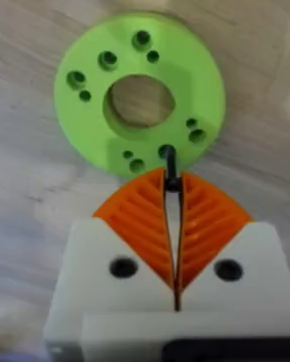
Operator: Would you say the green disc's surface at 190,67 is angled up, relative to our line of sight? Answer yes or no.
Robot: No
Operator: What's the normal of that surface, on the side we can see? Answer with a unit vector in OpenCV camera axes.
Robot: (-0.05, 0.55, -0.84)
